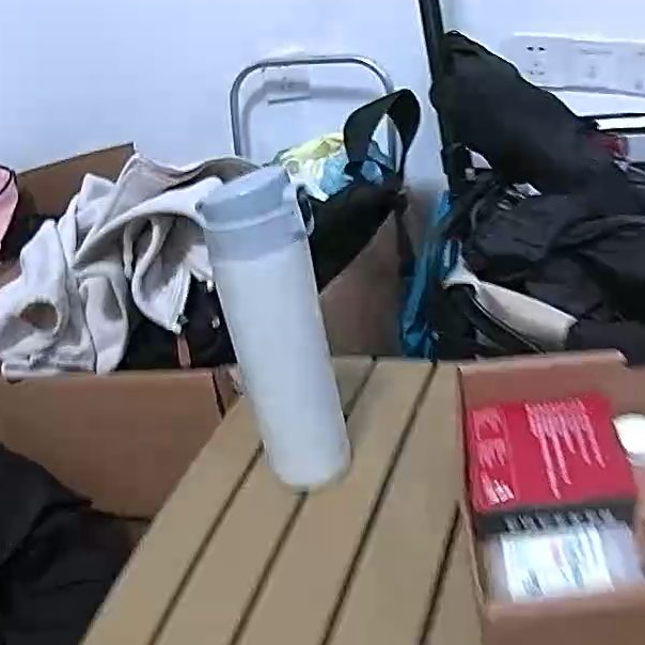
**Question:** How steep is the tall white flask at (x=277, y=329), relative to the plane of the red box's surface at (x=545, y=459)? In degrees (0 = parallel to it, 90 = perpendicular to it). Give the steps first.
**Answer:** Ends: lower (x=315, y=487); upper (x=245, y=172)
Axis, upper to lower (right, down, forward): [0.17, 0.87, 0.47]
Other normal: [-0.18, -0.86, -0.48]
Result: 89°

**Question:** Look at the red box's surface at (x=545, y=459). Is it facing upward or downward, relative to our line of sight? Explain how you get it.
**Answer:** Normal (right, down, forward): [-0.18, -0.86, -0.48]
Result: Up

